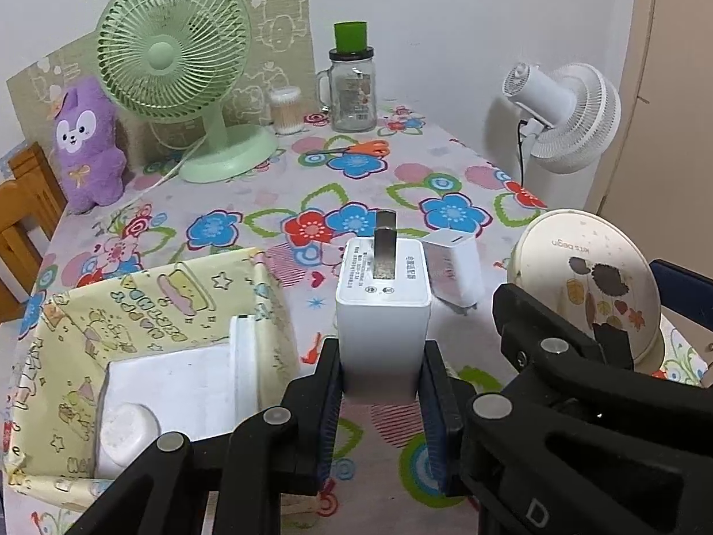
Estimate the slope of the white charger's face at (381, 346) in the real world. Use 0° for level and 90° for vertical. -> 80 deg
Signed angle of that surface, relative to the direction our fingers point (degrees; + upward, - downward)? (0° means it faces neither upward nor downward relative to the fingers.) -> -19
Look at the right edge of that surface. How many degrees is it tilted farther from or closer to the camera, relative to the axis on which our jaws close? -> 4 deg closer
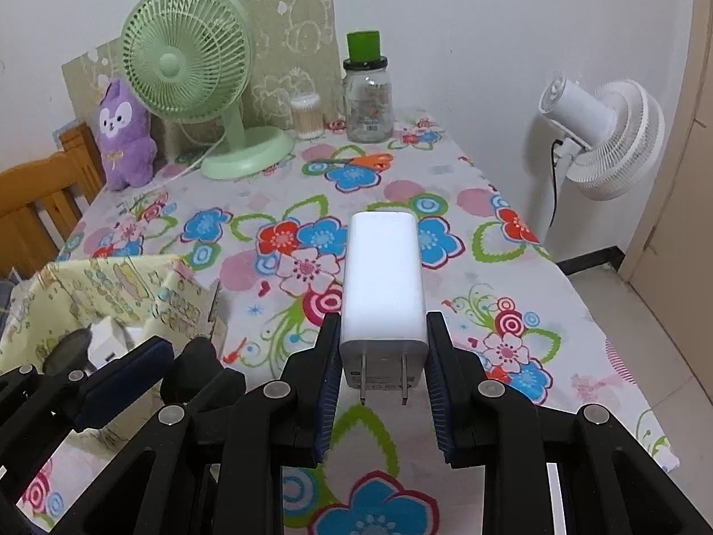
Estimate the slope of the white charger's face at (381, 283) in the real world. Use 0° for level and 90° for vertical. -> 8 deg
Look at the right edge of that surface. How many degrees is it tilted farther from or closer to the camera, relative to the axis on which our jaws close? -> 3 deg closer
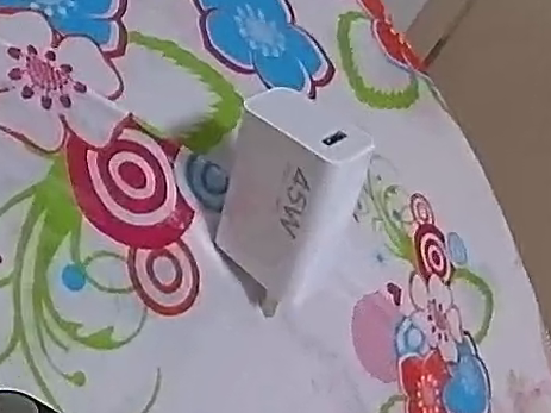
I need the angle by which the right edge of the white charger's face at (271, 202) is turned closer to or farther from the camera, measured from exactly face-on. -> 43 deg closer
